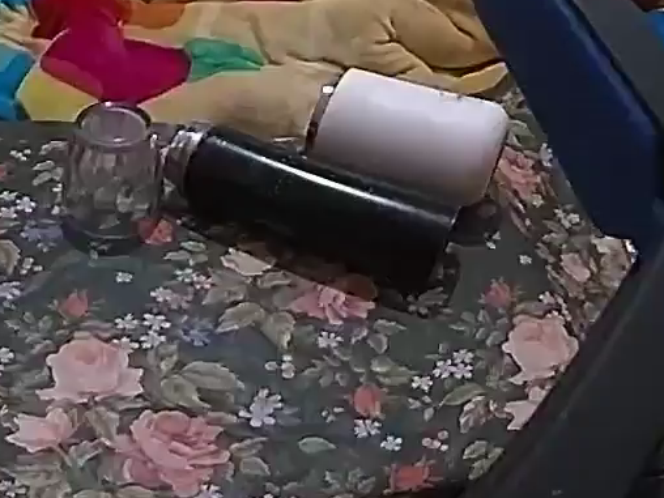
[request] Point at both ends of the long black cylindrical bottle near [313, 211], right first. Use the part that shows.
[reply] [445, 256] and [184, 158]
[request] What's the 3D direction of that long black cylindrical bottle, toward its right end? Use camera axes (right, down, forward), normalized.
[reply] (0.90, 0.40, -0.17)
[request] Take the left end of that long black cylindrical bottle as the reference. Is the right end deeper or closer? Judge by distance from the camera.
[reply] closer
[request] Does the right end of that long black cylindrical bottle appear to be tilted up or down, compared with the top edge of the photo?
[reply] down
